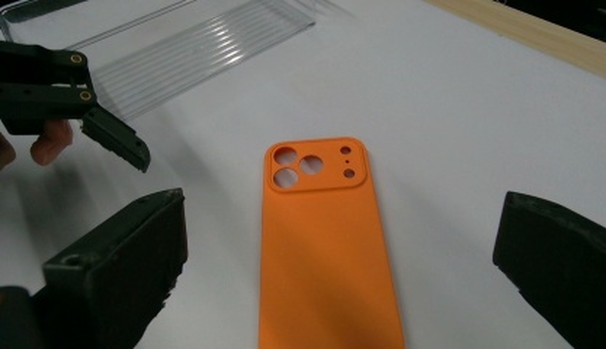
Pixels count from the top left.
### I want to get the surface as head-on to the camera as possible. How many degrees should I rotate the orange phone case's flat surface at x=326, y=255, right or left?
Turn it 2° right.

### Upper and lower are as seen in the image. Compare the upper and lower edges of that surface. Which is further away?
The upper edge.

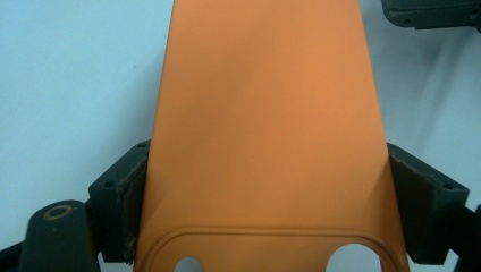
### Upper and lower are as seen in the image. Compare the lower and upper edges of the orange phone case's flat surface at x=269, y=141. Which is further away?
The upper edge.

